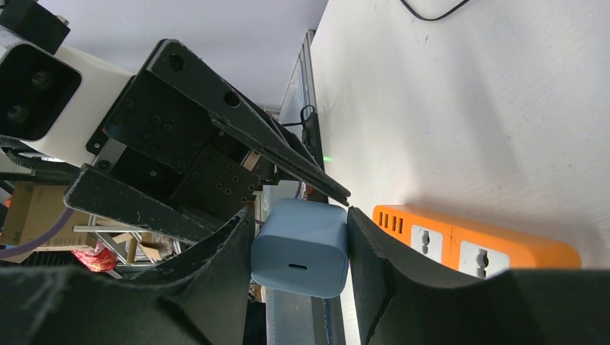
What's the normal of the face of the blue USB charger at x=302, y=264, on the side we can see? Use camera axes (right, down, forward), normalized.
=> [-0.12, 0.22, -0.97]
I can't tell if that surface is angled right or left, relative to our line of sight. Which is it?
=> left
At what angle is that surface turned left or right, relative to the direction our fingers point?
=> 8° left
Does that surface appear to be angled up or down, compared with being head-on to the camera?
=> down
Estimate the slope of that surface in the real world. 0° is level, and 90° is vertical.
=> 67°
